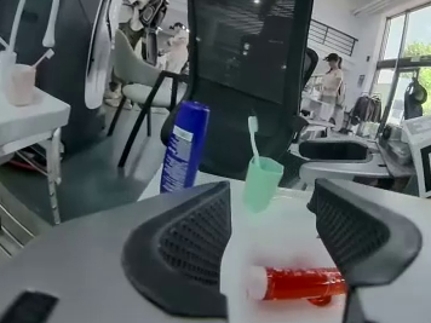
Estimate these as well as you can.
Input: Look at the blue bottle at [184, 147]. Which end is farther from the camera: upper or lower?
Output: Lower.
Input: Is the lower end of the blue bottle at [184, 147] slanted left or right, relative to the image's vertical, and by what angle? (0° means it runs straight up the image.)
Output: Left by 13 degrees.
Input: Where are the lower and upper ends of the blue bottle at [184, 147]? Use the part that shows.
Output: [174, 195] and [196, 102]
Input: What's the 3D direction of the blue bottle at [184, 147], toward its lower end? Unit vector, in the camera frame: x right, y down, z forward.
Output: x=-0.23, y=0.87, z=0.43
